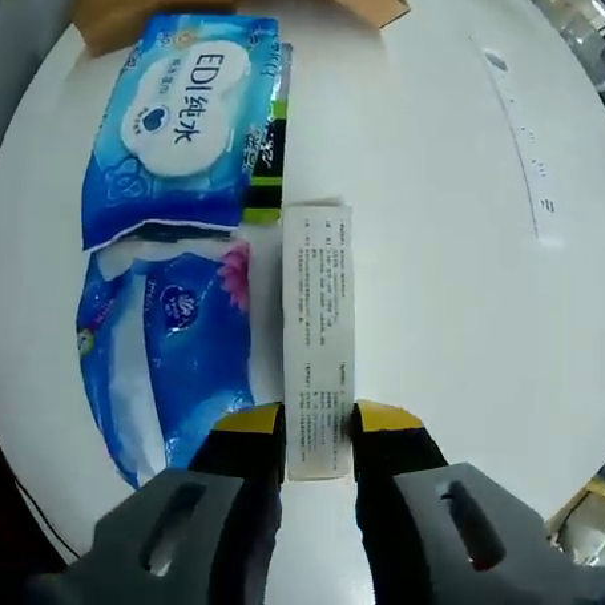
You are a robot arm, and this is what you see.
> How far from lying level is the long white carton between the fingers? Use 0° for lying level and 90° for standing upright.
4°.
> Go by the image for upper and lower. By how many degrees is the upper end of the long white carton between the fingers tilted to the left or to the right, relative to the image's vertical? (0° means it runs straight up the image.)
To the right by 1°.
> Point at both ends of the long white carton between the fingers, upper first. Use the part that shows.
319,201 and 316,481
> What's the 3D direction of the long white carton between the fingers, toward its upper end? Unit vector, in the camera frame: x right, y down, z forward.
(0.02, -1.00, 0.07)
